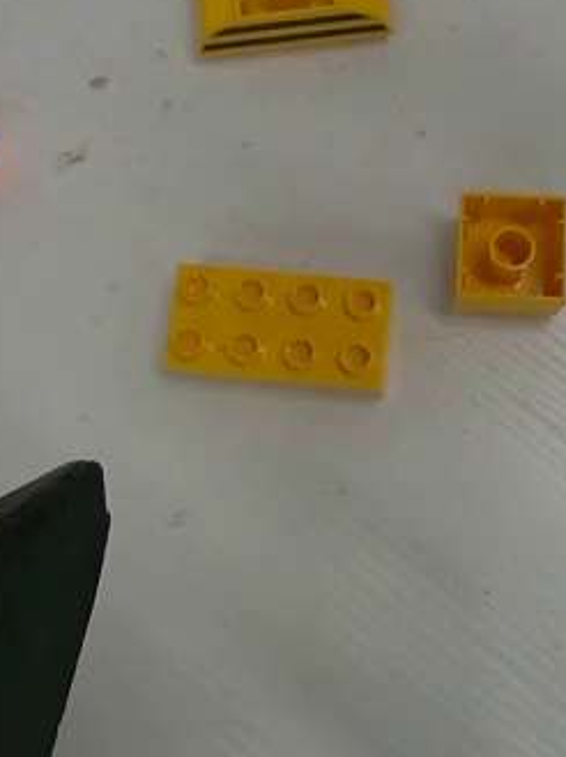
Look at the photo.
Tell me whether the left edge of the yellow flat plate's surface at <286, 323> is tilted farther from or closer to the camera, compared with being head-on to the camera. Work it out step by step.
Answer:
Normal (right, down, forward): [-0.15, -0.15, -0.98]
Result: farther from the camera
